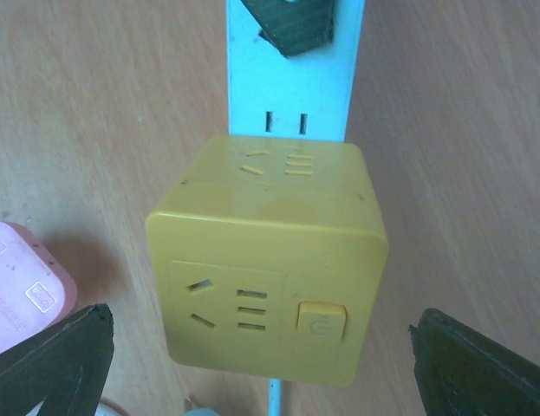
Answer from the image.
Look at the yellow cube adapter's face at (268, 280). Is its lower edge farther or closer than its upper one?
farther
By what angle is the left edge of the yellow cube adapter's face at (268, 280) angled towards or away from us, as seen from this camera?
away by 7 degrees
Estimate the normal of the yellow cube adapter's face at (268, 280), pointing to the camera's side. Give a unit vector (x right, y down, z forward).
x=-0.08, y=0.48, z=-0.88
